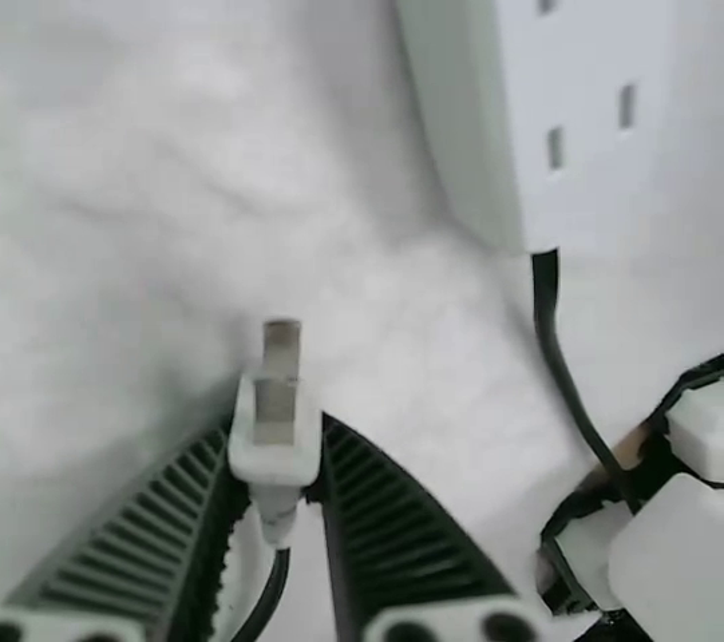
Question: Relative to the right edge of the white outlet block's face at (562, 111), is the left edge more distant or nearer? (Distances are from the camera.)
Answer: nearer

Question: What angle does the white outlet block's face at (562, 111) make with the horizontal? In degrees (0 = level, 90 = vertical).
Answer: 3 degrees

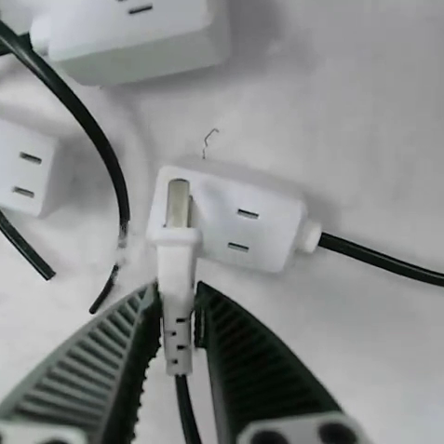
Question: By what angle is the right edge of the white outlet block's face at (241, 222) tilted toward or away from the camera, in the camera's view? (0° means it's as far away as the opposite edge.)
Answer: toward the camera by 7 degrees

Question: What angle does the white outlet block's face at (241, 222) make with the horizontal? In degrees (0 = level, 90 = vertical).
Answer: 4 degrees

